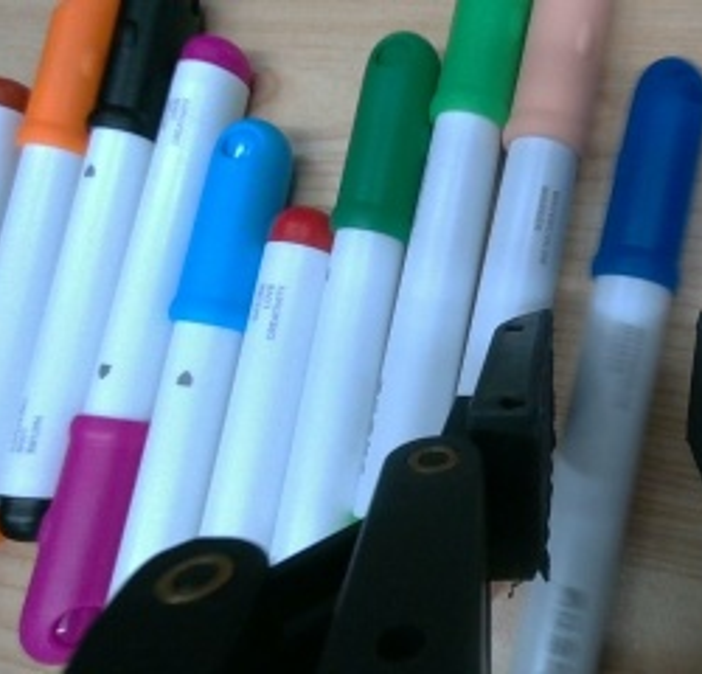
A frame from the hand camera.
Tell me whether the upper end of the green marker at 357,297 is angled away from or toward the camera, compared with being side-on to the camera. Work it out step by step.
Ends: upper 410,33; lower 306,562
Axis, lower to upper (right, down, forward): x=0.18, y=-0.98, z=0.10
Result: away from the camera

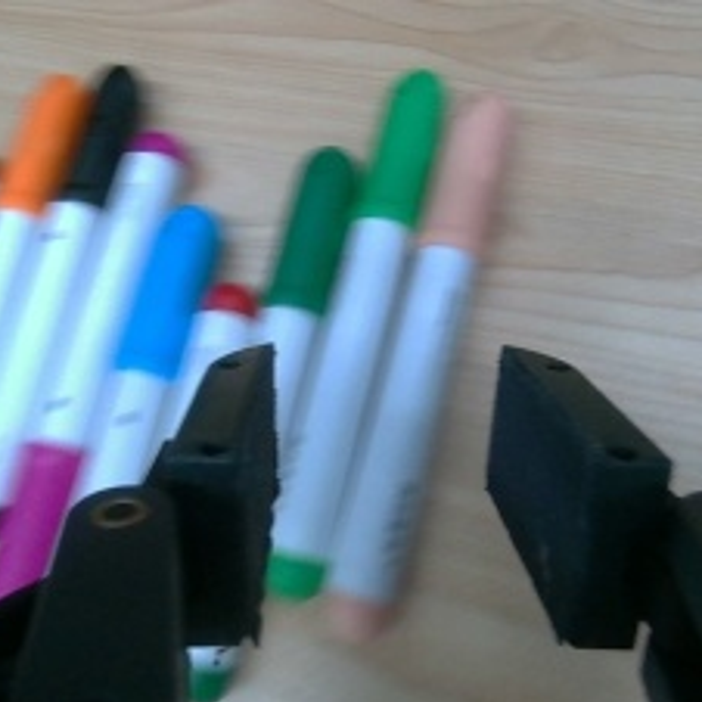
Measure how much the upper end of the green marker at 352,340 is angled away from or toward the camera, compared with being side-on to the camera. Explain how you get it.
Ends: upper 427,72; lower 281,597
Axis, lower to upper (right, down, forward): x=0.26, y=-0.93, z=0.27
Result: away from the camera by 19 degrees

